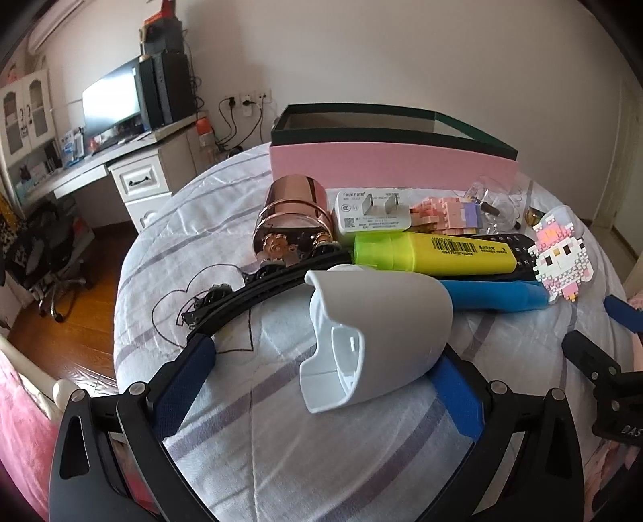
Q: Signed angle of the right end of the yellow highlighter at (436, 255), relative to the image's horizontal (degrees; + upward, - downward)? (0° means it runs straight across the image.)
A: -4
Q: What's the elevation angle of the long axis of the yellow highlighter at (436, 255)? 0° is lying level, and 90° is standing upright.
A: 4°
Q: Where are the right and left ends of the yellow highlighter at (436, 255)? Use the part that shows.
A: (516, 261) and (354, 249)
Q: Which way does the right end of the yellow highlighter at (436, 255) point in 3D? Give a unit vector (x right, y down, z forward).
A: [1.00, 0.05, 0.02]
